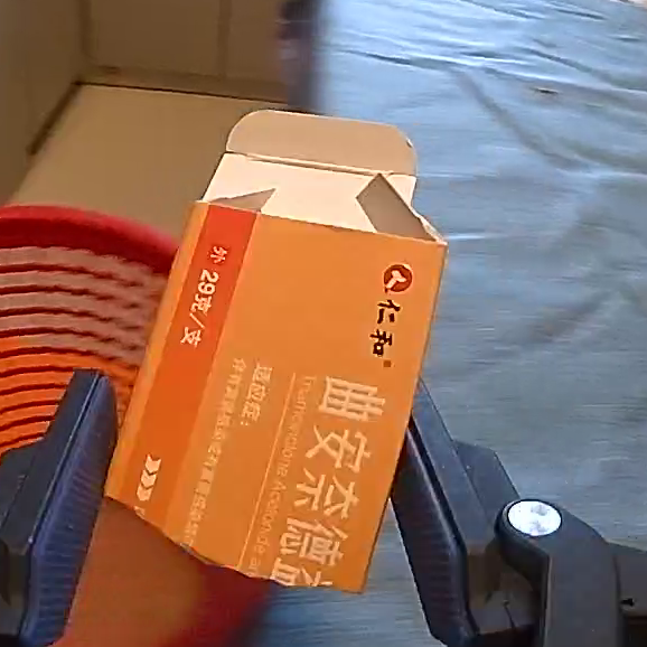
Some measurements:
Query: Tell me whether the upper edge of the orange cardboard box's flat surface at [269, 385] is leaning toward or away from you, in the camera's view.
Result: Away.
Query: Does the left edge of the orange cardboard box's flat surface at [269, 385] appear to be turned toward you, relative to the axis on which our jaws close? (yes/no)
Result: No.
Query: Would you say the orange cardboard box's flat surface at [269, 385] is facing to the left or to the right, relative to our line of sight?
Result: Left.
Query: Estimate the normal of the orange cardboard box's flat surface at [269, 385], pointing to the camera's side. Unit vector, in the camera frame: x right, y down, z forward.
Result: [-0.13, -0.31, -0.94]
